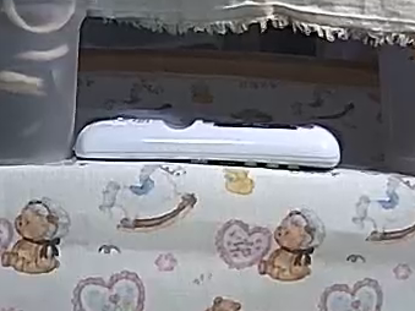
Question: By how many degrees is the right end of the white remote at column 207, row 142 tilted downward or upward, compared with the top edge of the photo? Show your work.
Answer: Ends: right column 339, row 150; left column 75, row 138
Result: Down by 3°.

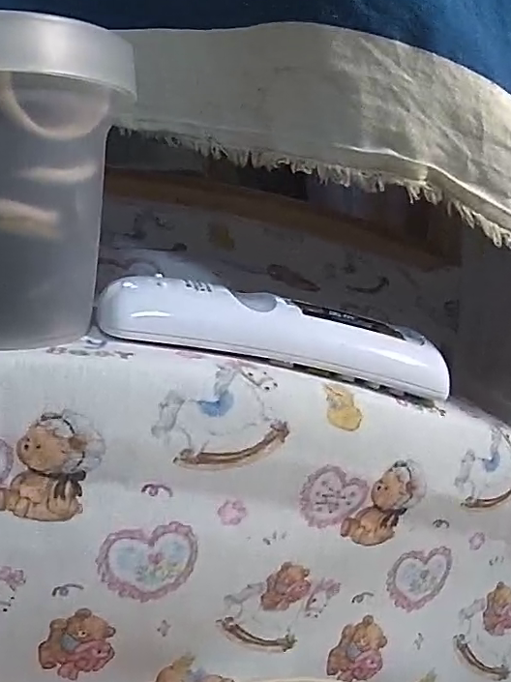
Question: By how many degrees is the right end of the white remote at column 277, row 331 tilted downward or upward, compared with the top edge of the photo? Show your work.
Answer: Ends: right column 451, row 384; left column 96, row 299
Result: Down by 13°.

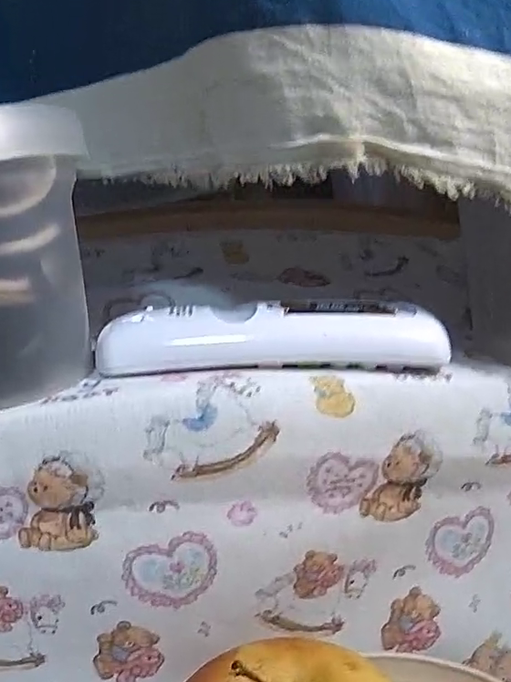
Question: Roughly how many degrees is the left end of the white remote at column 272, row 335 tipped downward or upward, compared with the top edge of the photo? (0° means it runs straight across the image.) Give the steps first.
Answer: Ends: left column 92, row 347; right column 450, row 342
Result: Down by 1°.

